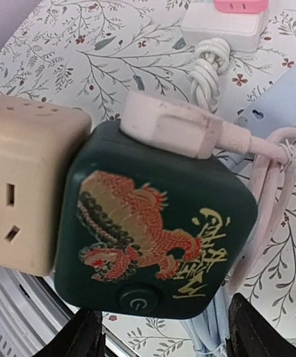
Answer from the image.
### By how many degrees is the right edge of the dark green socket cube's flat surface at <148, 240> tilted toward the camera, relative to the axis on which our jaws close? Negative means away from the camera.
-7

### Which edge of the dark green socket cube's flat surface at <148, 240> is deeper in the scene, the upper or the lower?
the lower edge

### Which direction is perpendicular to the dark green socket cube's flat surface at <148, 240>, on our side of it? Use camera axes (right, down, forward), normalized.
(0.08, 0.35, -0.93)

